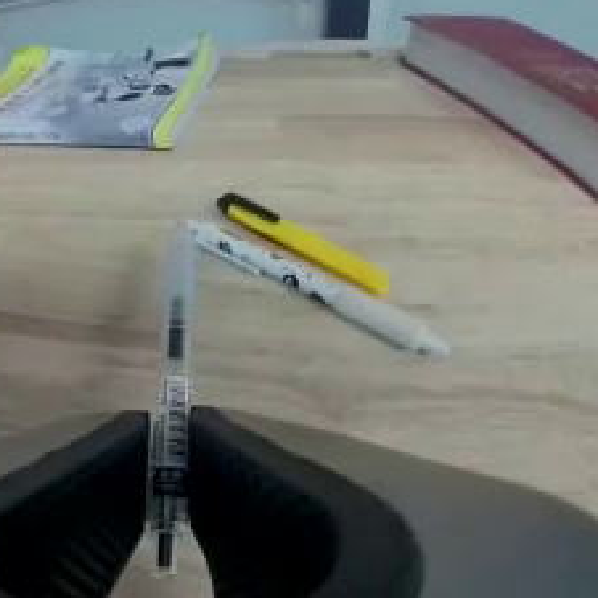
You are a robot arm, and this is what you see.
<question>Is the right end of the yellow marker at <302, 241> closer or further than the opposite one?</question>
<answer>Closer.</answer>
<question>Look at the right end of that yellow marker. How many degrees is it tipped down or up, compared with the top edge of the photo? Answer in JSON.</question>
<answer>{"direction": "down", "degrees": 27}</answer>
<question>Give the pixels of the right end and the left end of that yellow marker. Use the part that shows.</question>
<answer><389, 286> and <218, 199></answer>
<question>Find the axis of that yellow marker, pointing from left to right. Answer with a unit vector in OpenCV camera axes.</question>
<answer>(0.85, 0.49, -0.20)</answer>
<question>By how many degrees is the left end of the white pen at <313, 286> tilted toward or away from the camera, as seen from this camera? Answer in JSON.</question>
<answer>{"direction": "away", "degrees": 13}</answer>
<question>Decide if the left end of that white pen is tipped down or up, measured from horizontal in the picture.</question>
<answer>Up.</answer>
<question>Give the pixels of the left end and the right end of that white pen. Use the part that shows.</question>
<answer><187, 227> and <449, 350></answer>
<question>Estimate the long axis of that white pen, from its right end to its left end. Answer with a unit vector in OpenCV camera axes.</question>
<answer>(-0.87, -0.43, 0.22)</answer>
